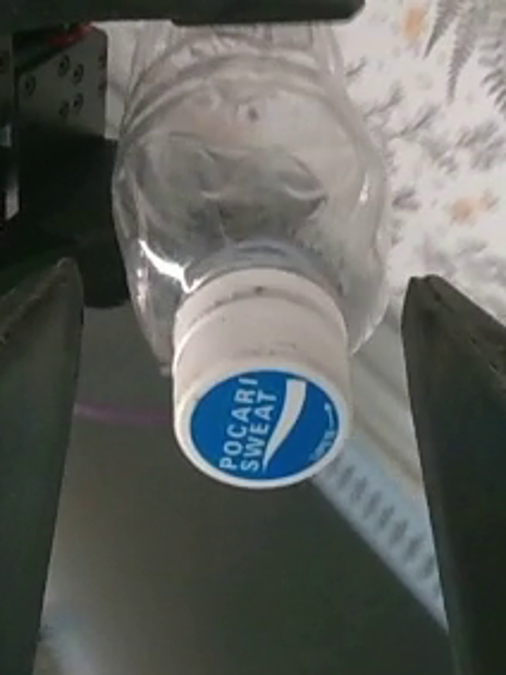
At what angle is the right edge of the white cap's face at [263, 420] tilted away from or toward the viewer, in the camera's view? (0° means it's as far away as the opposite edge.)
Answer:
2 deg away from the viewer
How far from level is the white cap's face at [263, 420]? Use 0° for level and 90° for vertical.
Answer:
55 deg
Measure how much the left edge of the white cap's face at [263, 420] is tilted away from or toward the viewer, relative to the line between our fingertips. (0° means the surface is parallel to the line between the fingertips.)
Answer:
2 deg toward the viewer
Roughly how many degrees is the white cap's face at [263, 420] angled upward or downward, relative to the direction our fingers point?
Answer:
24 deg upward
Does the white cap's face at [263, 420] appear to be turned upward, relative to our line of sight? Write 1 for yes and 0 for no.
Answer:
0
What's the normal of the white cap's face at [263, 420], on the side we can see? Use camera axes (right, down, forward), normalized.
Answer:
x=0.02, y=0.59, z=-0.81
